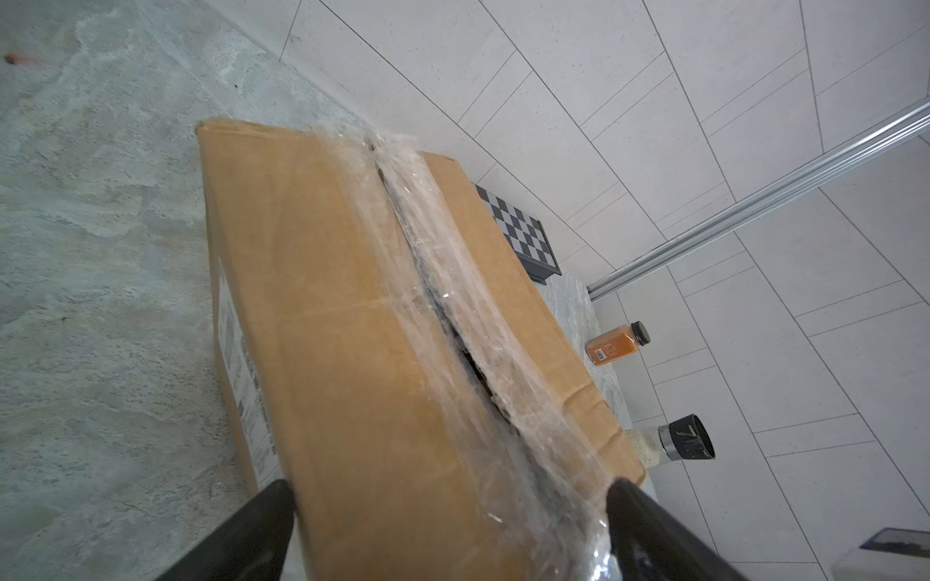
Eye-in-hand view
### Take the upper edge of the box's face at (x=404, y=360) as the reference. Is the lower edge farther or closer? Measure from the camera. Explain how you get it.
Normal (right, down, forward): (0.50, -0.50, -0.70)
Result: Closer.

